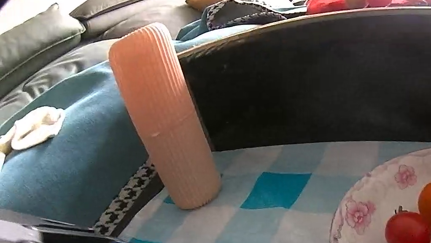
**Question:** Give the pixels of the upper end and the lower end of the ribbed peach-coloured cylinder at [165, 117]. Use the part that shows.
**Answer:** [136, 29] and [201, 205]

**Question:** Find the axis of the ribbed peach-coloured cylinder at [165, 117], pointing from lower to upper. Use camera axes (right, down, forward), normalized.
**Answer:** x=-0.31, y=-0.90, z=-0.30

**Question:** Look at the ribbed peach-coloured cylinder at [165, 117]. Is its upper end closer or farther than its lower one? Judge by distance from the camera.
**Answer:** Closer

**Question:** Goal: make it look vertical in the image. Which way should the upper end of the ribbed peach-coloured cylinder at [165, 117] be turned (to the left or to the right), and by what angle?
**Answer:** Turn it right by 20 deg

